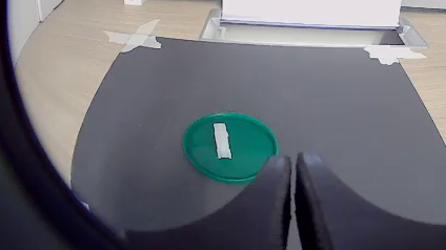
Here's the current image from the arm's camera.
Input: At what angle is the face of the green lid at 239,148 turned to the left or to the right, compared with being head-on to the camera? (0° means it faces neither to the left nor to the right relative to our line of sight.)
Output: 2° left
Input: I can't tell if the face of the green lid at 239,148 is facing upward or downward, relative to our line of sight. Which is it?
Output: up
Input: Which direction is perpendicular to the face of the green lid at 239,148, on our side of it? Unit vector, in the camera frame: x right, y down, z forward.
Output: [-0.06, -0.67, -0.74]
